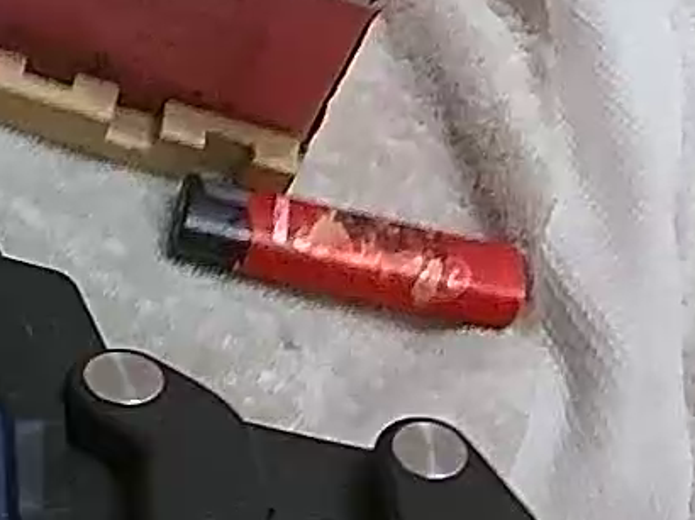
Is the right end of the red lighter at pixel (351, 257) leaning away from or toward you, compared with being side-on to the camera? away
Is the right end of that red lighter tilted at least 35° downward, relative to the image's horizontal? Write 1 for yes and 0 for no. 0
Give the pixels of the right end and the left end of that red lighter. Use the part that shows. (528, 296) and (173, 213)
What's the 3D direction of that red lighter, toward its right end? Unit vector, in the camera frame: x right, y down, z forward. (0.93, 0.24, 0.27)
